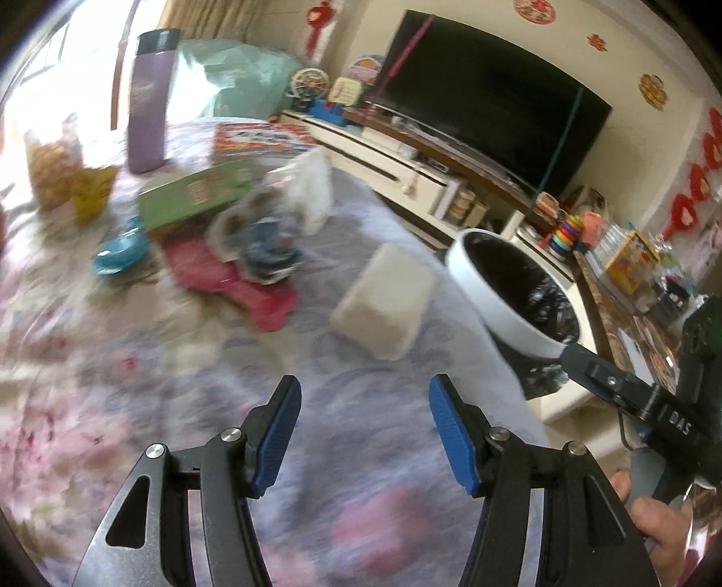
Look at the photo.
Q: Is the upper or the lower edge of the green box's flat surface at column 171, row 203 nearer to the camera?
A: the lower edge
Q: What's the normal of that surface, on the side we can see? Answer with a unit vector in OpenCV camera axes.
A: [0.48, -0.16, -0.86]
